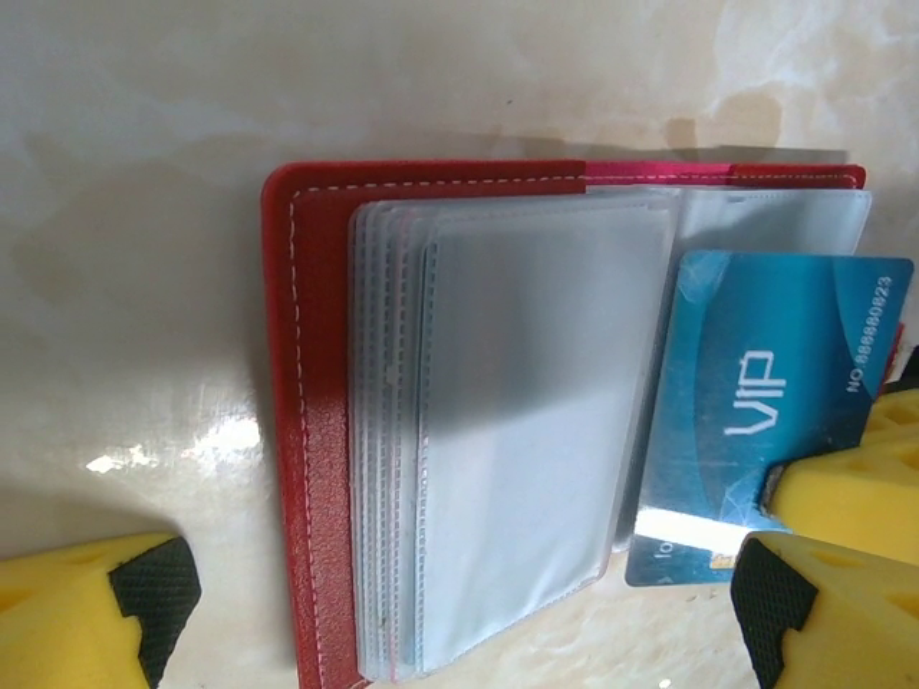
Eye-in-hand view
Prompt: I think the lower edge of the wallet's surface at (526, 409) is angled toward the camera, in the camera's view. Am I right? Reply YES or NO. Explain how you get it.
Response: Normal (right, down, forward): x=0.53, y=0.33, z=-0.78
Result: NO

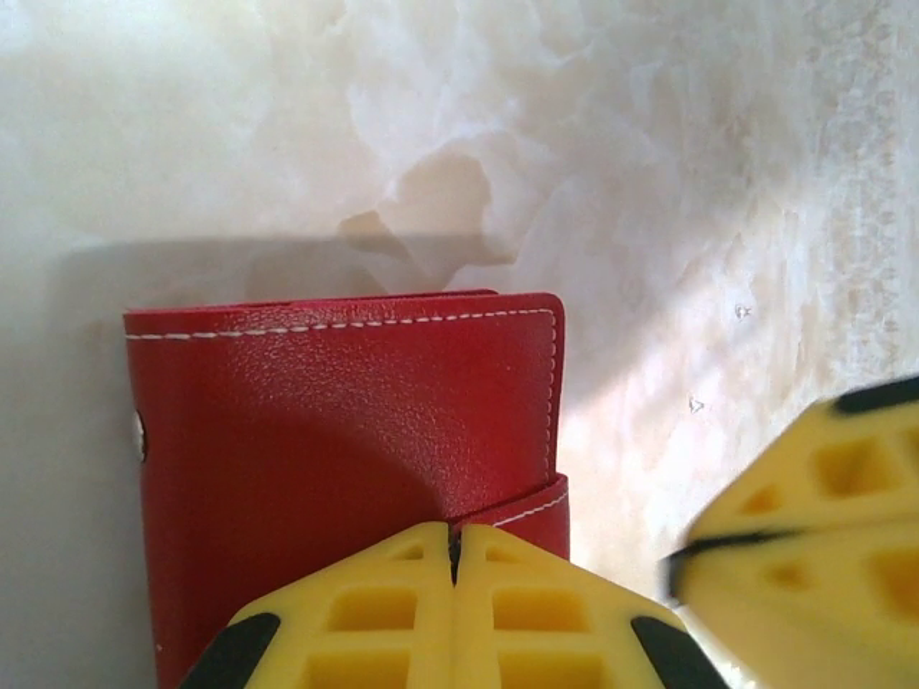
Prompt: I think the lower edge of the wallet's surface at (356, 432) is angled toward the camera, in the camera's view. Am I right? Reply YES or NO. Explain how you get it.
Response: Normal (right, down, forward): x=0.62, y=0.10, z=-0.77
Result: NO

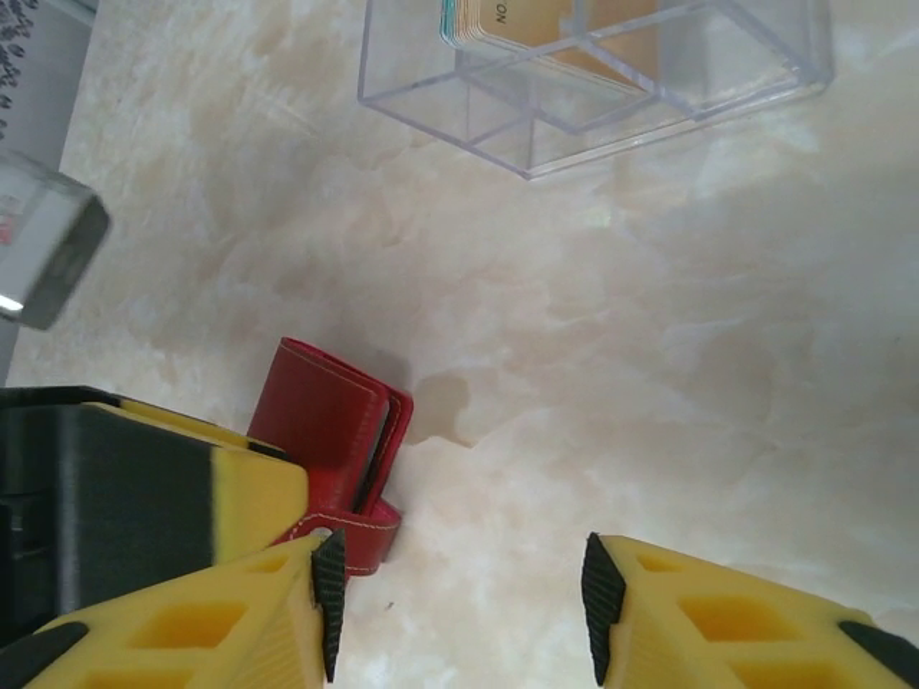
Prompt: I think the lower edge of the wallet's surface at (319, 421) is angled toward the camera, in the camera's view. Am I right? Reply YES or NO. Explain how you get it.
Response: Normal (right, down, forward): x=-0.59, y=-0.26, z=-0.77
Result: YES

